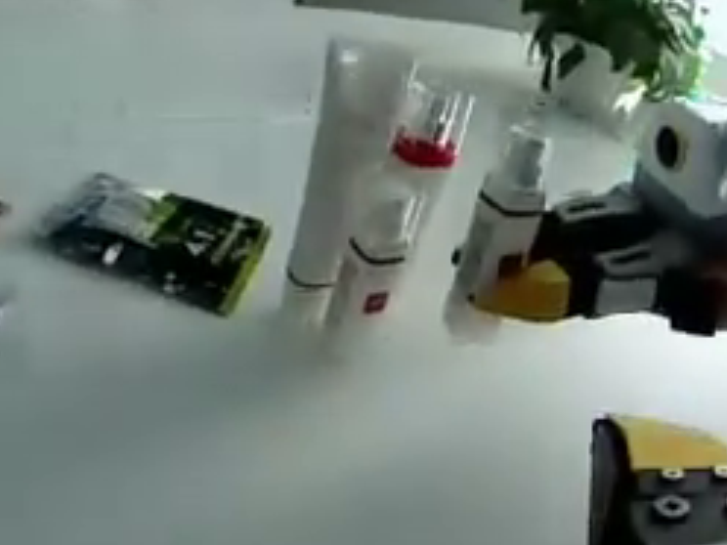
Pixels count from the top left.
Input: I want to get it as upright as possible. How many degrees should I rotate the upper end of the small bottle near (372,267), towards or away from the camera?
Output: turn it 6 degrees towards the camera
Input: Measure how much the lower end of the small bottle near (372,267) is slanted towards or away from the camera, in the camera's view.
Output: 27 degrees away from the camera
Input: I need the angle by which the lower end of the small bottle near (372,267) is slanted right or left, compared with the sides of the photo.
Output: 23 degrees left
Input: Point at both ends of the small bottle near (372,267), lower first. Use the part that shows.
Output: (339,341) and (404,193)
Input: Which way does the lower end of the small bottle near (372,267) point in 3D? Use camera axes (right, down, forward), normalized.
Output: [-0.35, 0.82, 0.46]
